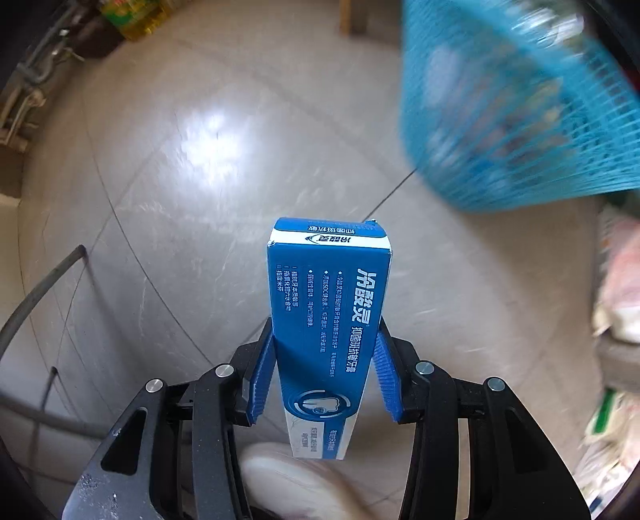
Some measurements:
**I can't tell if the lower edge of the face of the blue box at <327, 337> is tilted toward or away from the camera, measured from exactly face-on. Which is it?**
away

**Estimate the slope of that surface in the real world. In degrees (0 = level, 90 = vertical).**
27°

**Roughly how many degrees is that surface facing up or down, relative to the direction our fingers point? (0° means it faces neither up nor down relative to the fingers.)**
7° down

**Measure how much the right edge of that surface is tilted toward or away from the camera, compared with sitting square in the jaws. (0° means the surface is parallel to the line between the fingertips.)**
1° away

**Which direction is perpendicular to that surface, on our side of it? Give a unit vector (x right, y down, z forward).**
(-0.01, 0.36, -0.93)

